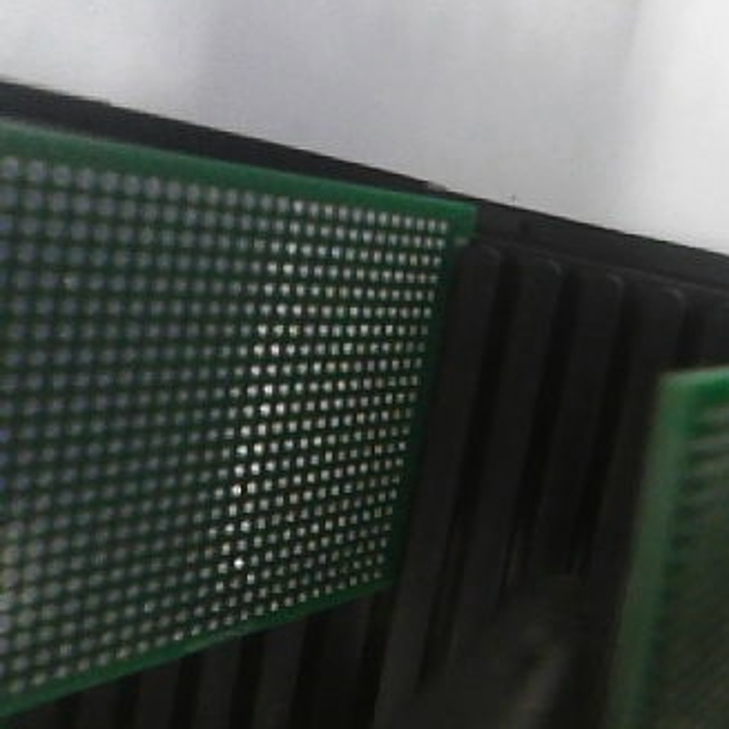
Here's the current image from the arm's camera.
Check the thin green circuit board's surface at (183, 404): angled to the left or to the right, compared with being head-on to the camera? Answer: To the right
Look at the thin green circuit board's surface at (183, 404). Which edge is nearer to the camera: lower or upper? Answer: The upper edge
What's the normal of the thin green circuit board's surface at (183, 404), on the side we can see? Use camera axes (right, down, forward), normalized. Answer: (0.75, 0.23, -0.62)
